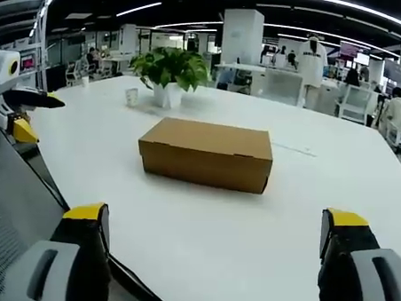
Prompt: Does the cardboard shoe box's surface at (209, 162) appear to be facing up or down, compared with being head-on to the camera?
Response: down

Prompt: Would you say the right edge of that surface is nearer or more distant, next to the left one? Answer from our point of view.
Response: nearer

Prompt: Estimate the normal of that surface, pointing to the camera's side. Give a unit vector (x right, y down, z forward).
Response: x=-0.26, y=0.49, z=-0.83

